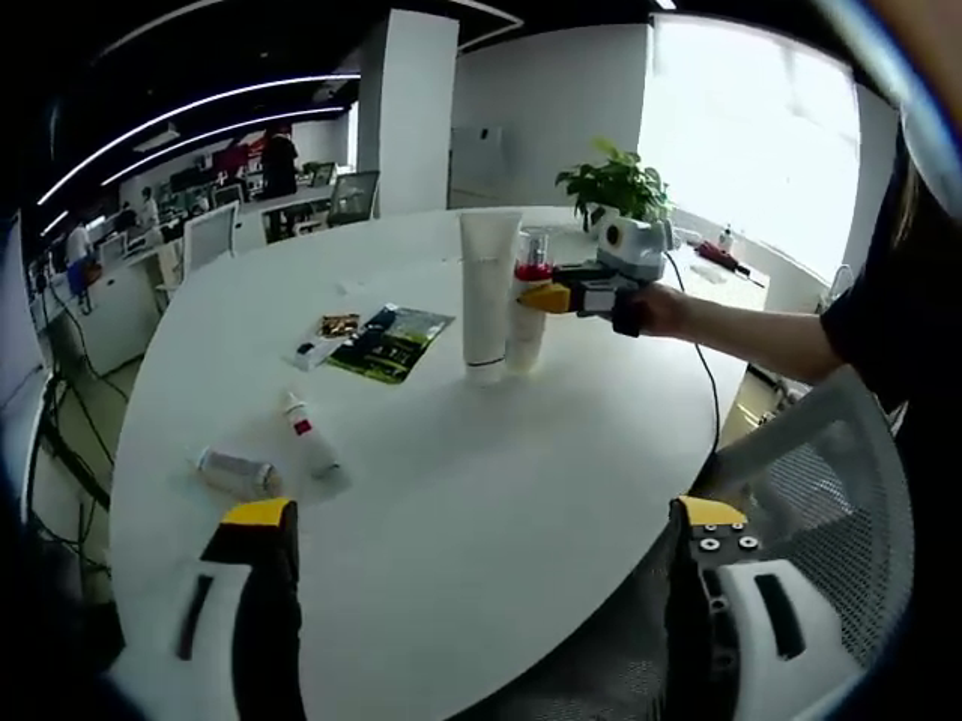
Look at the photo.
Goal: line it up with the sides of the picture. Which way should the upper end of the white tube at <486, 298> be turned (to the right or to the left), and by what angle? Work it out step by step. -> Ends: upper <488, 212>; lower <484, 383>
Result: Turn it to the left by 1°.
